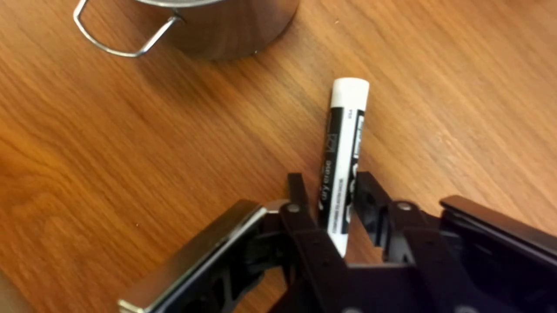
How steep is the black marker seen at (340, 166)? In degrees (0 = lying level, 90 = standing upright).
3 degrees
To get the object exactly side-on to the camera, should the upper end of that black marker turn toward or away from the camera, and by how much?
Turn it 2 degrees away from the camera
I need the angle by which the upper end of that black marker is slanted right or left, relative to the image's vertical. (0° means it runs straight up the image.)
6 degrees right
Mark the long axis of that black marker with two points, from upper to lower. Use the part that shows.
(350, 77) and (331, 255)
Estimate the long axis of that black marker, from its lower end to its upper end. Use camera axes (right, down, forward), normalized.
x=0.10, y=-0.99, z=-0.02
